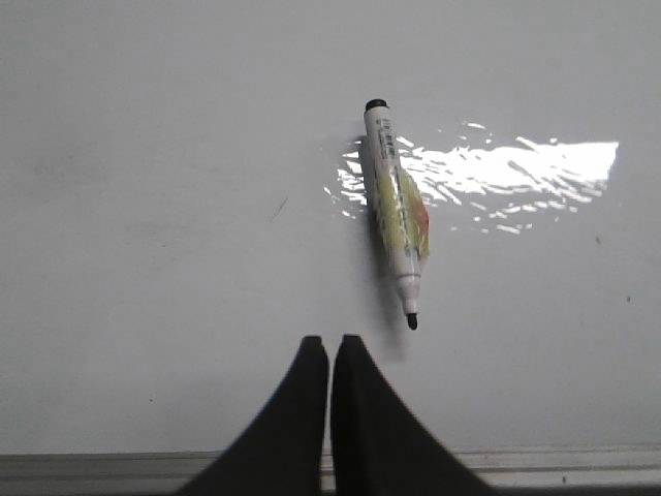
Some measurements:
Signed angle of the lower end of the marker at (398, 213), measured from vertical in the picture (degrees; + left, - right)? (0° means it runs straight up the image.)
-11
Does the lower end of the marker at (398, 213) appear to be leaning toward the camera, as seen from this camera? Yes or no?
Yes.
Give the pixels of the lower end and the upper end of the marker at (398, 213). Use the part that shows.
(420, 328) and (375, 99)
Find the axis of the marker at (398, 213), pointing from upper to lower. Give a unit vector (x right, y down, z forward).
[0.13, 0.94, -0.33]
